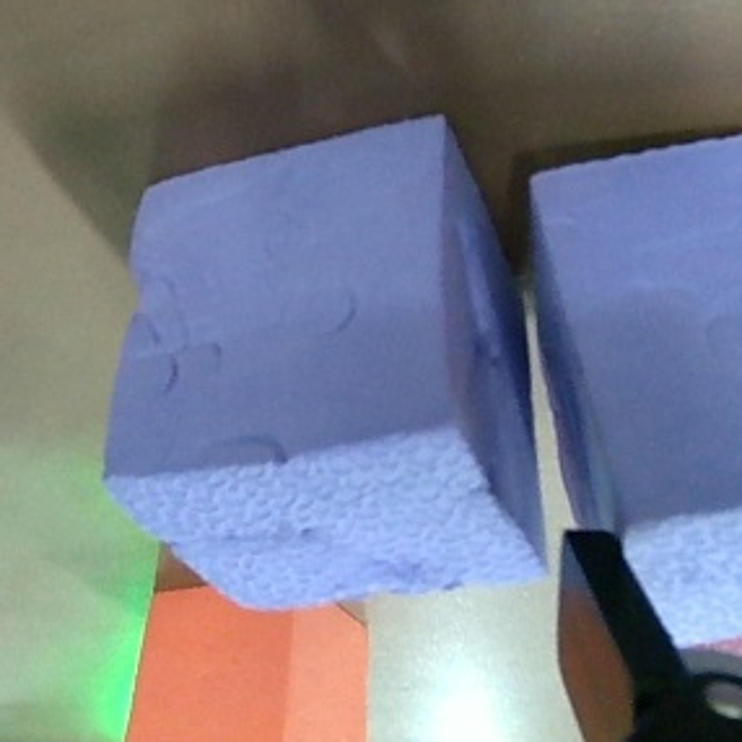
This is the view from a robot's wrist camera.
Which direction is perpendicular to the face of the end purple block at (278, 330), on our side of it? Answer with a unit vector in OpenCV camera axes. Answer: (-0.31, -0.45, -0.84)
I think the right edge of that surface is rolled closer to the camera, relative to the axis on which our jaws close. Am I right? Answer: Yes.
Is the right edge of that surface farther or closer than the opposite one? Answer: Closer.
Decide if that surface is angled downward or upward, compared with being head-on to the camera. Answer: Up.
